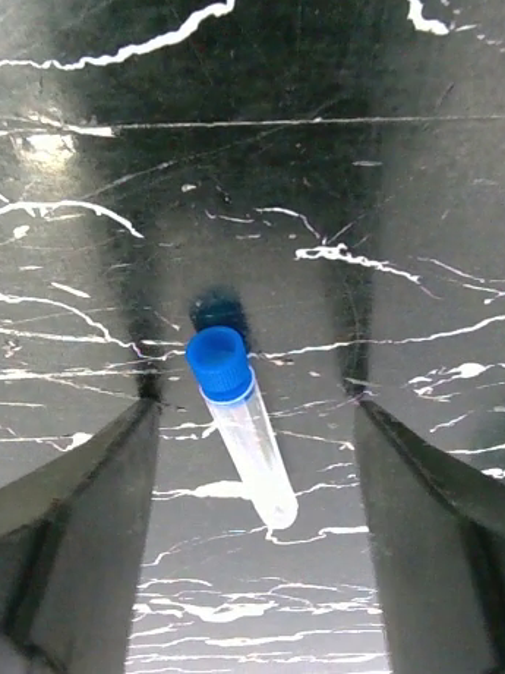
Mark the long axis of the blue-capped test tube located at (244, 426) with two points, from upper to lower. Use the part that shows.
(207, 328) and (284, 528)

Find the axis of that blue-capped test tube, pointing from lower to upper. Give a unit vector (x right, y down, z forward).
x=-0.19, y=-0.63, z=-0.75

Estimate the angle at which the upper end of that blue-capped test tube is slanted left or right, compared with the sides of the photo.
21° left

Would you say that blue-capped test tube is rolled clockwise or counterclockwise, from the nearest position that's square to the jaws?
Counterclockwise

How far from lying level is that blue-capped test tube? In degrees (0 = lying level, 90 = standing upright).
2°

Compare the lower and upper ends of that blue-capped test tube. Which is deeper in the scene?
Lower

